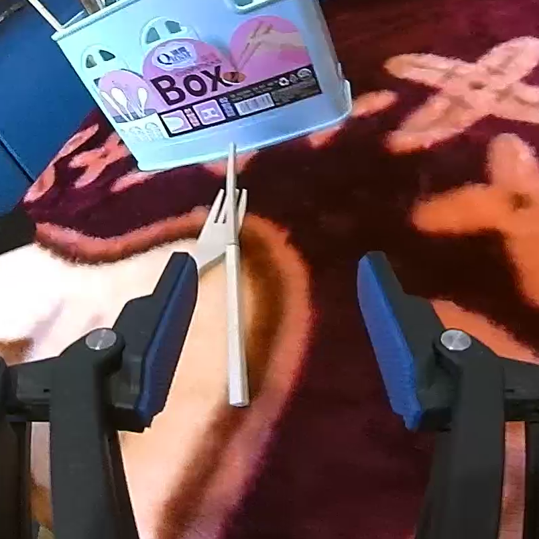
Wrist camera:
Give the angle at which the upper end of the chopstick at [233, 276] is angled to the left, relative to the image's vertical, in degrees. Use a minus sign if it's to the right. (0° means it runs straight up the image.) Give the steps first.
Ends: upper [230, 144]; lower [238, 406]
Result: 2
